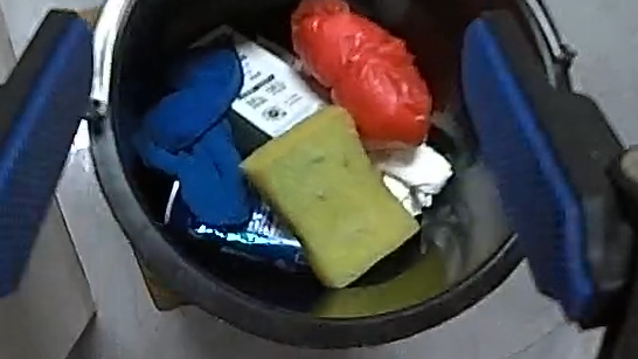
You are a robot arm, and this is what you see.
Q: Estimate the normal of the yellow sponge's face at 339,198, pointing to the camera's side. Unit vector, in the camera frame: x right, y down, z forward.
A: (0.35, 0.21, -0.91)
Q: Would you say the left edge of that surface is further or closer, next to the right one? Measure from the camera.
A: Closer.
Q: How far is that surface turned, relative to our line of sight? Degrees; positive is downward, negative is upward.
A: 15
